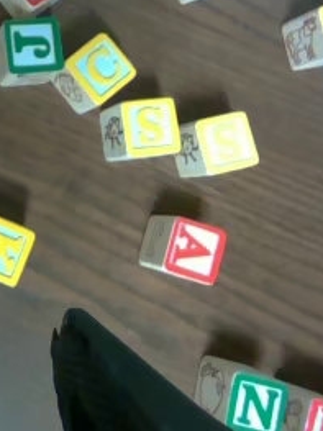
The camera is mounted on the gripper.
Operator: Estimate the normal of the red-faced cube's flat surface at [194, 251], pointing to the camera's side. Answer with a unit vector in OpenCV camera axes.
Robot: (0.47, 0.02, -0.88)
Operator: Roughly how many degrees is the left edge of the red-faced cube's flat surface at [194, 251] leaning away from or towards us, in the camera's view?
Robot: 31 deg towards
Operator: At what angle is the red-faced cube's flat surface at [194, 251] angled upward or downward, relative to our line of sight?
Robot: 5 deg down
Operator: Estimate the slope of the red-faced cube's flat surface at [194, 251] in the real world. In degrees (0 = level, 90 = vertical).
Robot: 1 deg
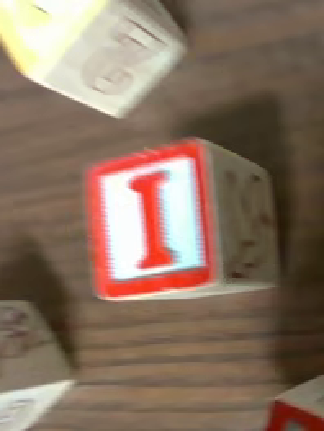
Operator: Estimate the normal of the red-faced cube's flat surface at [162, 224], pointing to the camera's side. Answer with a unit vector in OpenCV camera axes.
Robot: (-0.58, -0.14, -0.80)
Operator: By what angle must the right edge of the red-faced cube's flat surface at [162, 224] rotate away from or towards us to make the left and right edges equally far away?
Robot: turn it 36 deg away from us
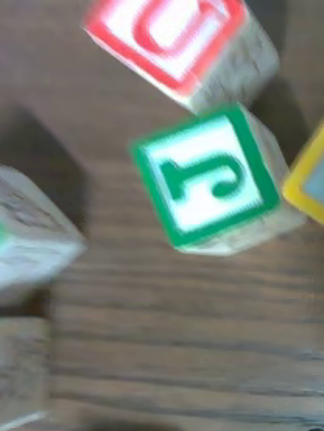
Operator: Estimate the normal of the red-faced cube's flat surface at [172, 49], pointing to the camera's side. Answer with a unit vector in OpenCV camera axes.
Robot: (-0.44, -0.07, -0.89)
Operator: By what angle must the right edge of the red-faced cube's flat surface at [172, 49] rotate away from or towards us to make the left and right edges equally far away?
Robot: turn it 25 deg away from us
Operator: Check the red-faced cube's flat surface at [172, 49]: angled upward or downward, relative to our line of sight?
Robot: up
